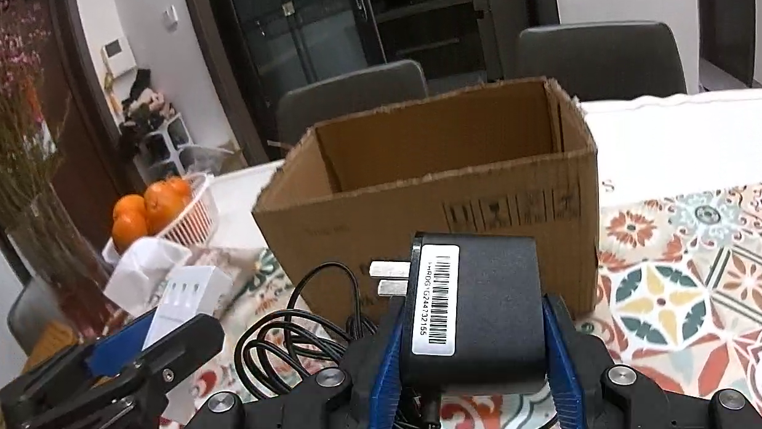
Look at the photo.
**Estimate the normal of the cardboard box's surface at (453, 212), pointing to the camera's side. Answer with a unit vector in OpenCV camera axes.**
(-0.20, 0.61, -0.77)

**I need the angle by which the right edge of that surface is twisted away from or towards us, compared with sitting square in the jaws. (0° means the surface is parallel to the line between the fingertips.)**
0 deg

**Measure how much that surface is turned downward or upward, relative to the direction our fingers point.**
down by 21 deg

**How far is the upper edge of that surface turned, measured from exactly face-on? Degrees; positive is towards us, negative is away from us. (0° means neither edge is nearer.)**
37

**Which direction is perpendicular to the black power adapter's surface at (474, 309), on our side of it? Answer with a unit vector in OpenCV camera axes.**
(-0.16, -0.63, -0.76)

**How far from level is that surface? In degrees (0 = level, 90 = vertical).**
19 deg

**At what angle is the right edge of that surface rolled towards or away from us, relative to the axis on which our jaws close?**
away by 1 deg

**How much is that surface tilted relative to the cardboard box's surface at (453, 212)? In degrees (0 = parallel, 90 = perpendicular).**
76 deg

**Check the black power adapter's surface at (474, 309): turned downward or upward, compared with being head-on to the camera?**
up

